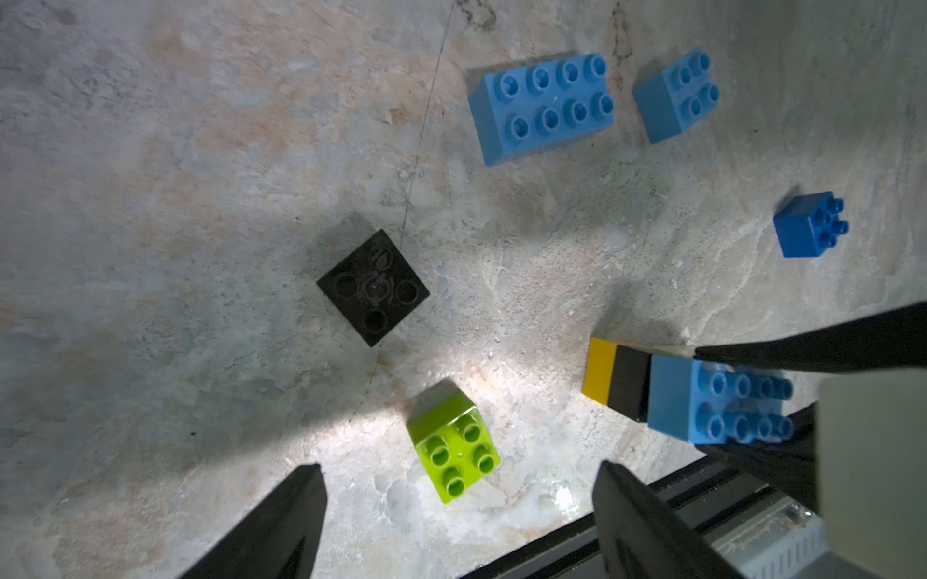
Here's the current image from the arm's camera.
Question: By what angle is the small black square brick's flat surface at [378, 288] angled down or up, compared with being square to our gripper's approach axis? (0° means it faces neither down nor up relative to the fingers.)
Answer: 24° up

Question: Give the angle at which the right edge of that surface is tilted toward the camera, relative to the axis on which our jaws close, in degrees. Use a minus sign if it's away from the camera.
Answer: -18

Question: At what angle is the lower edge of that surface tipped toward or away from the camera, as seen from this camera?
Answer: 2° away

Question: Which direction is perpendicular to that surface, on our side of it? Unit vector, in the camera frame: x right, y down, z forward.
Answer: [0.32, 0.04, -0.95]

